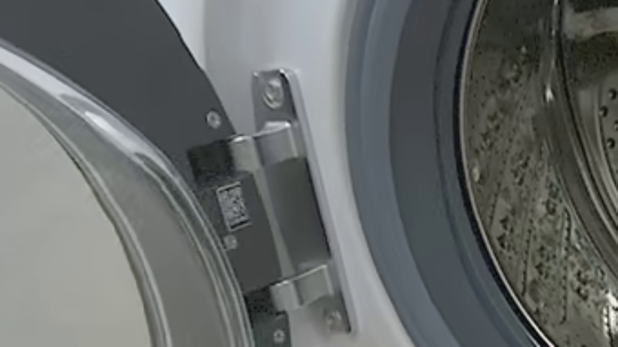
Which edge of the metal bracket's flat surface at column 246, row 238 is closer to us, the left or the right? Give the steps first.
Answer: Normal (right, down, forward): (0.64, -0.02, -0.77)
Result: Left.
